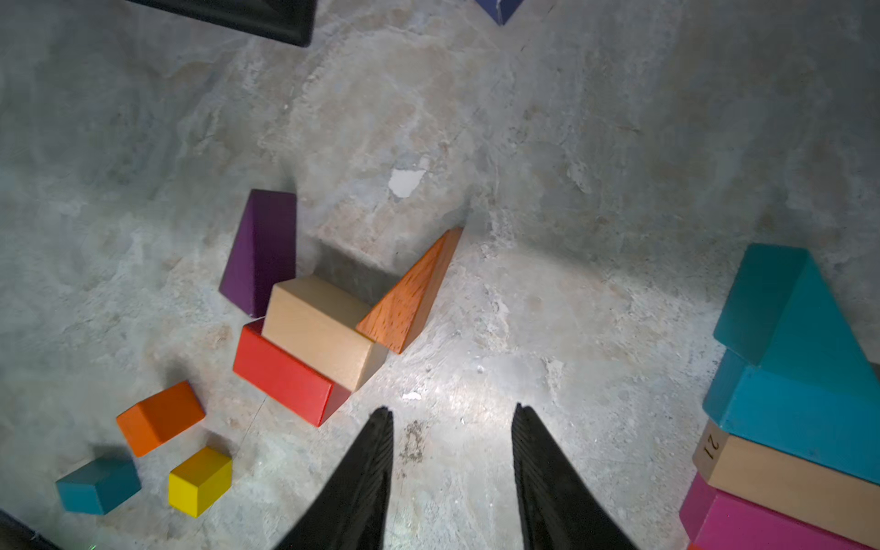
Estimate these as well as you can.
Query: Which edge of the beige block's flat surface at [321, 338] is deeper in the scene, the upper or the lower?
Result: Lower
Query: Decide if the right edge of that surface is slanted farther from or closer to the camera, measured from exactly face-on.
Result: Closer
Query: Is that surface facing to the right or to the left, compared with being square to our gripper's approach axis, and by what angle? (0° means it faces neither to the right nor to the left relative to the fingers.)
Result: Left by 12°
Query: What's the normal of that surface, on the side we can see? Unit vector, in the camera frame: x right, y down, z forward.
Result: (-0.22, 0.17, -0.96)
